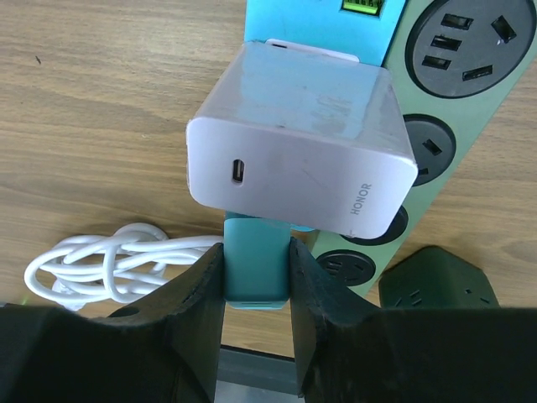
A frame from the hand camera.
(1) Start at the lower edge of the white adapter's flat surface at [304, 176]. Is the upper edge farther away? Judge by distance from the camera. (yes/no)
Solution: no
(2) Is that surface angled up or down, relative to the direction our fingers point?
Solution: up
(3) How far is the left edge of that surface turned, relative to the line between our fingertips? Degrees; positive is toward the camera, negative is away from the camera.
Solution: -8
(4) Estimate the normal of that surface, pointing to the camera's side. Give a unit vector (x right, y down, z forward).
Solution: x=-0.14, y=0.60, z=-0.78
